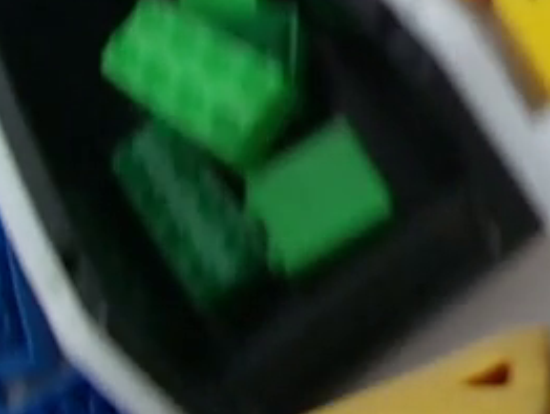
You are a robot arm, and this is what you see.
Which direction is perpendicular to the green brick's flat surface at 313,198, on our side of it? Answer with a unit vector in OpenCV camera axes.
x=-0.29, y=-0.29, z=-0.91
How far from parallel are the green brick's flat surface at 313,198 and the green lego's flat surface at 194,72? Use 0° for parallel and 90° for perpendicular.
1°
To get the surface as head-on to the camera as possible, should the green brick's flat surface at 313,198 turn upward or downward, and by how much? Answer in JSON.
{"turn": "down", "degrees": 18}
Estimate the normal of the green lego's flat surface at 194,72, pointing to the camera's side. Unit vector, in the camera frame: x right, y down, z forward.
x=-0.31, y=-0.27, z=-0.91
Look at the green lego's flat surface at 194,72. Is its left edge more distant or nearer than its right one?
More distant
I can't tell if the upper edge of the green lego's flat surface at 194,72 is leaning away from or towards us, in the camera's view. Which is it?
Away
